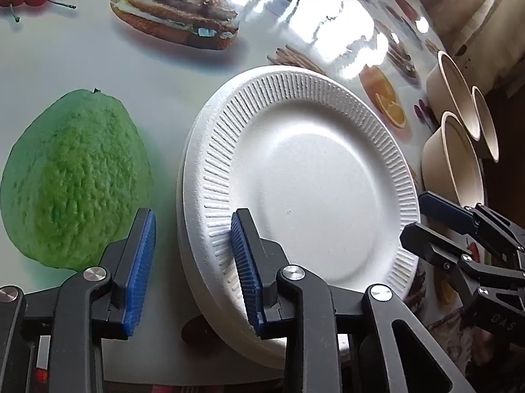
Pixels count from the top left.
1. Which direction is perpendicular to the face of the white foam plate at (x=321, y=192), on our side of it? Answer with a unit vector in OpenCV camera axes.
[0.51, -0.20, -0.84]
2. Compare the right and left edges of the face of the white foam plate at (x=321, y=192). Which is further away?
Right.
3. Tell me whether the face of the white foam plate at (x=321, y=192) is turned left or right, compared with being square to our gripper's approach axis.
Right.
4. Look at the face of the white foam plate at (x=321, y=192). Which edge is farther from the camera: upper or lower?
Upper.
